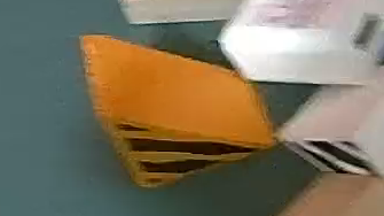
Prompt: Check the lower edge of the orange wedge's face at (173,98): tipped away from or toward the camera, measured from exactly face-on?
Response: Toward

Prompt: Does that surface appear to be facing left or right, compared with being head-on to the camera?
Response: Right

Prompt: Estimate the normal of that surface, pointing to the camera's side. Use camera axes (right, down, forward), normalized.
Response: [0.54, -0.54, -0.64]

